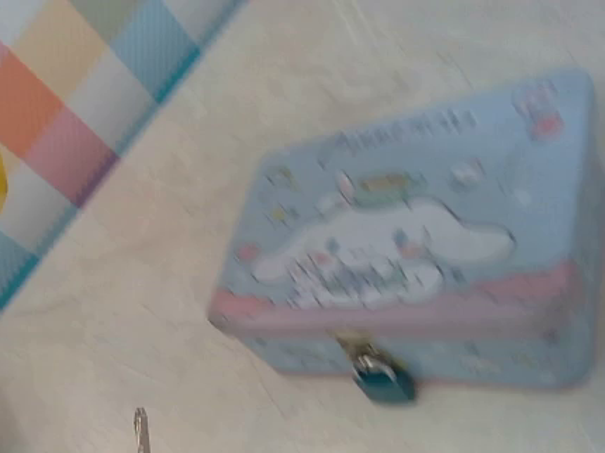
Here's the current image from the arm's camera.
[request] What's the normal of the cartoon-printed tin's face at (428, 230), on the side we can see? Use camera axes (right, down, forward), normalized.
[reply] [-0.48, -0.57, -0.67]
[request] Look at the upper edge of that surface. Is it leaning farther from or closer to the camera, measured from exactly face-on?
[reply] farther
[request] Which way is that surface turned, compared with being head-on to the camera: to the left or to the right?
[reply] left
